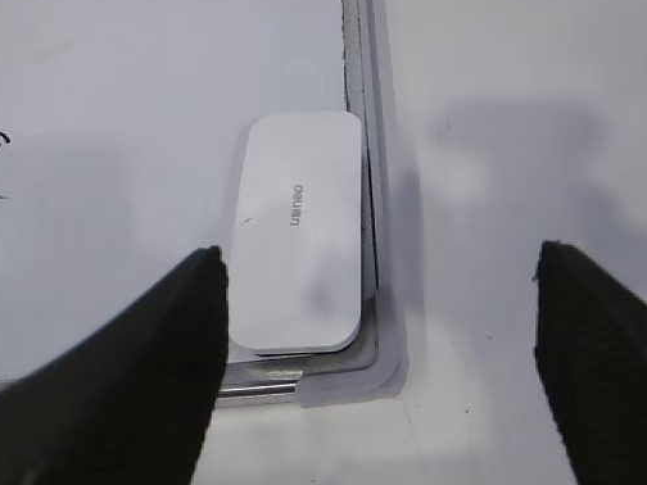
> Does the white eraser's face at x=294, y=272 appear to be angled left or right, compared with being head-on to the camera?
left
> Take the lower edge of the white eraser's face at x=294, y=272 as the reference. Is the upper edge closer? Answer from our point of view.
no
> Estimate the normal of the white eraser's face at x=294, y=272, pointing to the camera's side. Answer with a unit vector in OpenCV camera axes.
(-0.11, -0.36, -0.92)
